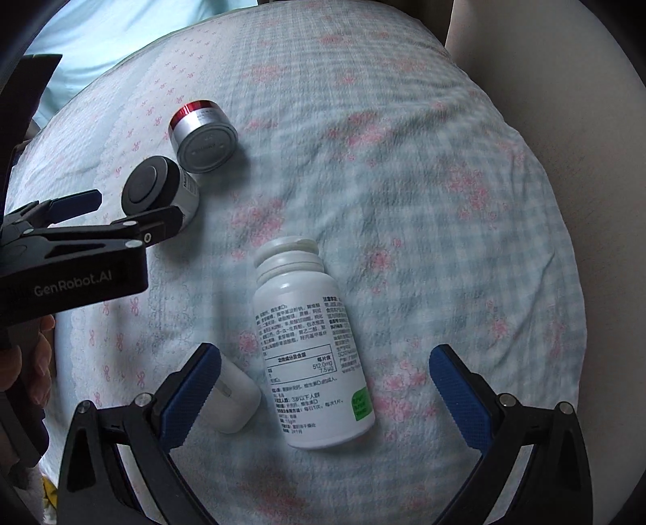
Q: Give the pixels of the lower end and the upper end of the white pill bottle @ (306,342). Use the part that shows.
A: (333,445) and (283,237)
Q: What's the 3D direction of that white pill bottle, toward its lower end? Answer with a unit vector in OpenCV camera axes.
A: [0.24, 0.87, -0.42]
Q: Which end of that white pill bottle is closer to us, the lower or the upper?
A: the lower end
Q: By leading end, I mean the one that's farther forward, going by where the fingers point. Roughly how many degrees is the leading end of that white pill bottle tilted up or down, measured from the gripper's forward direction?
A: up by 52°
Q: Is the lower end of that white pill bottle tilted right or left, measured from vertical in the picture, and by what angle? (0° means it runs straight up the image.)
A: right by 13°
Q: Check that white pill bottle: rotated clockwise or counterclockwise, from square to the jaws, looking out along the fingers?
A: counterclockwise
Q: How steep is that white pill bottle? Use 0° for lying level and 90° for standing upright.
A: 10°
